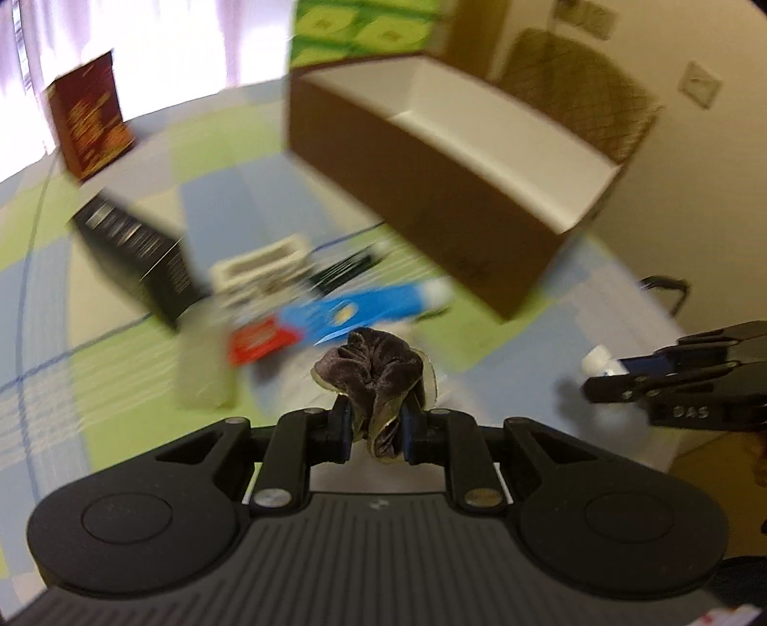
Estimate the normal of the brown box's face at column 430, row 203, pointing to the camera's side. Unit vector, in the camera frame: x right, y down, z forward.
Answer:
(-0.68, 0.55, -0.49)
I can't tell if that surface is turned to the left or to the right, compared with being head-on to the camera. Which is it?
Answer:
Left
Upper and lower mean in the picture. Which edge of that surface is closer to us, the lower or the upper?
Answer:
Upper
